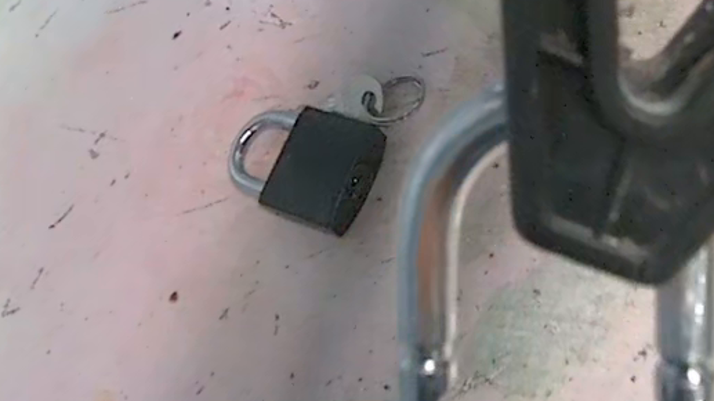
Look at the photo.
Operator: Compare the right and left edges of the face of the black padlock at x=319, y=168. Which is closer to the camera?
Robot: right
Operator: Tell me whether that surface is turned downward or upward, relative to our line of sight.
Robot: up
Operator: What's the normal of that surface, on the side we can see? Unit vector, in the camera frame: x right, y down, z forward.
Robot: (-0.45, -0.36, -0.82)
